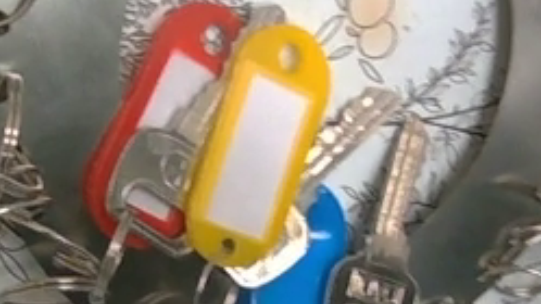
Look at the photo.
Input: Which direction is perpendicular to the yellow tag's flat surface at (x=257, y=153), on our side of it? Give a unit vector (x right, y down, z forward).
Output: (0.51, 0.04, -0.86)
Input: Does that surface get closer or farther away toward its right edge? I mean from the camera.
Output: farther away
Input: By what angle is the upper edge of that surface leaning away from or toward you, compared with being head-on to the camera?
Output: 3 degrees toward me
